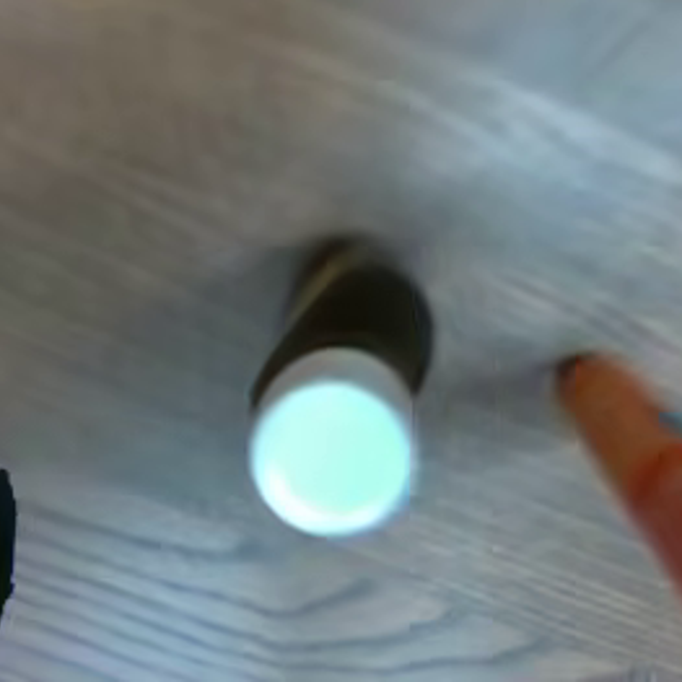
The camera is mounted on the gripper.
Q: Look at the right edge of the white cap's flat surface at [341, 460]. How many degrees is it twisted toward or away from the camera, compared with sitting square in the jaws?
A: 3 degrees away from the camera
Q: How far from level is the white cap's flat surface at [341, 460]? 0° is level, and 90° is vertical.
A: 4 degrees
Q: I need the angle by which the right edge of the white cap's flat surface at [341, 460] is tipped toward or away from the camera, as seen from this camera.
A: 2 degrees toward the camera
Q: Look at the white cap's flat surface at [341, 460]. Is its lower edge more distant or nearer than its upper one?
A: more distant
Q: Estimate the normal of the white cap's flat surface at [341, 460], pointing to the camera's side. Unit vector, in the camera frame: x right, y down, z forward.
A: (-0.04, 0.19, -0.98)
